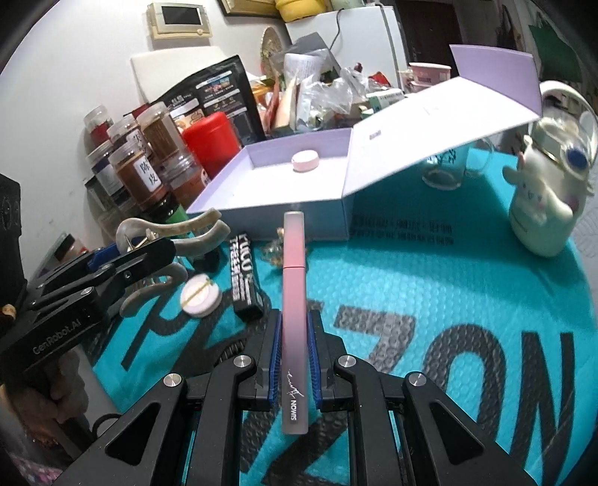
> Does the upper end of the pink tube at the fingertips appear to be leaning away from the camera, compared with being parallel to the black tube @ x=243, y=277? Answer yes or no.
No
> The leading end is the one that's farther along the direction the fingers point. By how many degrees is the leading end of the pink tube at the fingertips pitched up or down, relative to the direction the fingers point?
Up by 45 deg
